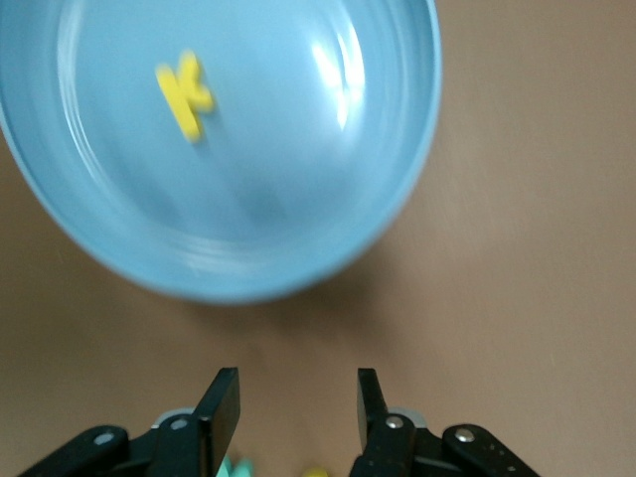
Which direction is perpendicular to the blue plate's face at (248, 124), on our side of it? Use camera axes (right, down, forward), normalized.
[-0.06, 0.19, -0.98]
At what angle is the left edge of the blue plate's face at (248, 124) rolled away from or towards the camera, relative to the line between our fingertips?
away from the camera by 3°
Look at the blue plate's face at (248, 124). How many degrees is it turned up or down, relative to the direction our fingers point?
down by 7°
